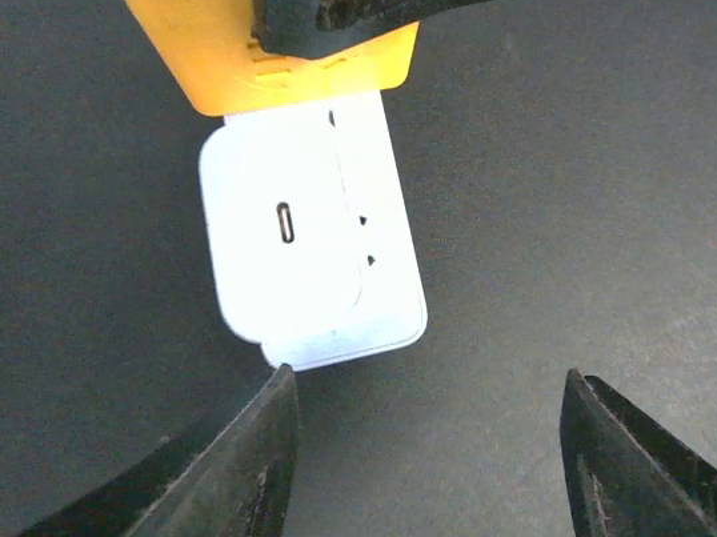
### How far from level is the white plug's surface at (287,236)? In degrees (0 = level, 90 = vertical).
5 deg

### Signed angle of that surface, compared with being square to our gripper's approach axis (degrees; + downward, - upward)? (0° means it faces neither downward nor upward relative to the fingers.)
-34

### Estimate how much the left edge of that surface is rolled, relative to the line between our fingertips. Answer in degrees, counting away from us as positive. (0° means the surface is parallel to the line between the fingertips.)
-10

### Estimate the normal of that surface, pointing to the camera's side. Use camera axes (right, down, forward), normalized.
(0.04, -0.05, -1.00)

